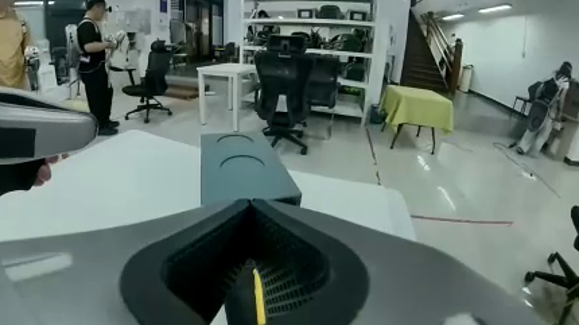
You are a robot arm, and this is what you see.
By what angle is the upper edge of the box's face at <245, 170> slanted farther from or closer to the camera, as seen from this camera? farther by 54 degrees
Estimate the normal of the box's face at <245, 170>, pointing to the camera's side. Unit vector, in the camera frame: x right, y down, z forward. [0.11, -0.83, -0.54]
